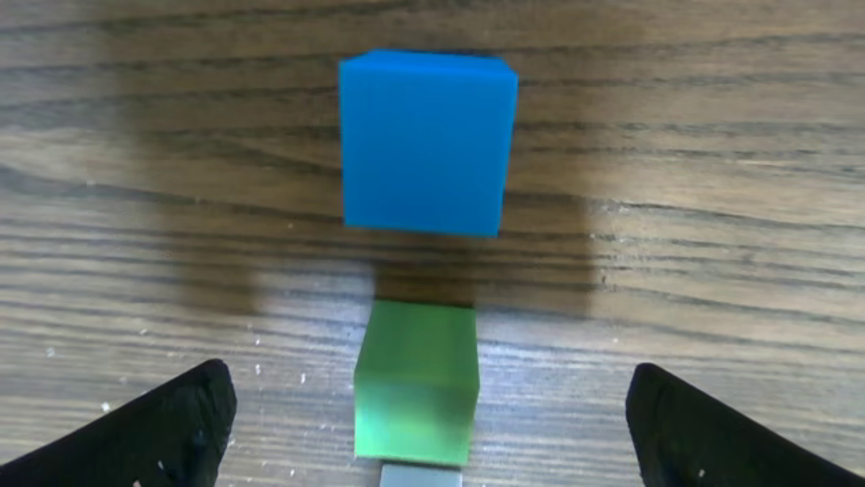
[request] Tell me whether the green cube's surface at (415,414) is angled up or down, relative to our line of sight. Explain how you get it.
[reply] Normal (right, down, forward): [-0.04, 0.40, -0.91]
Result: down
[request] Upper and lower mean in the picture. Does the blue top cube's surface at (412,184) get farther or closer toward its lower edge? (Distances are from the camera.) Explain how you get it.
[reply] Normal (right, down, forward): [-0.07, 0.41, -0.91]
Result: farther
